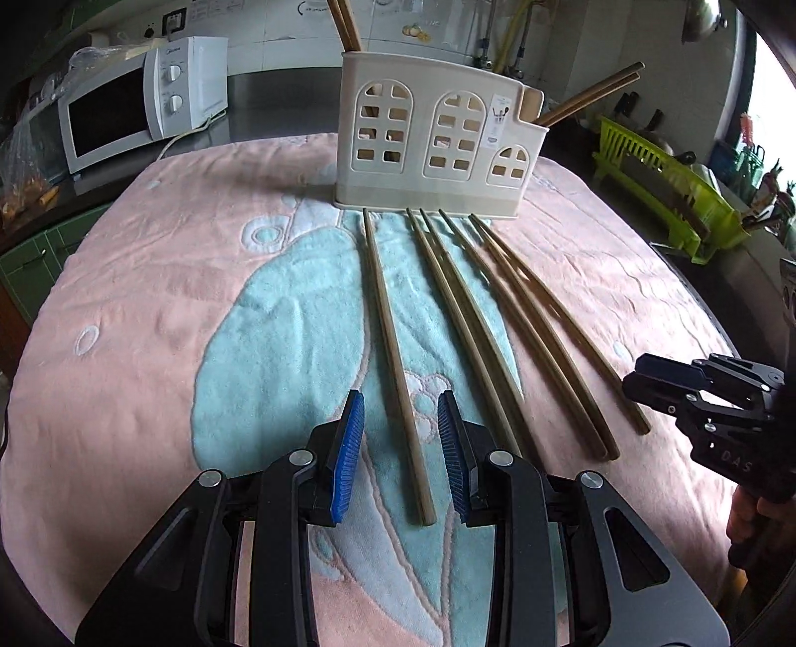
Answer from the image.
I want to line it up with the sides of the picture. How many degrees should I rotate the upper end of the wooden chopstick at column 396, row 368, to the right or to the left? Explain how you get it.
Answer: Ends: upper column 364, row 208; lower column 430, row 525
Result: Turn it 12 deg to the right
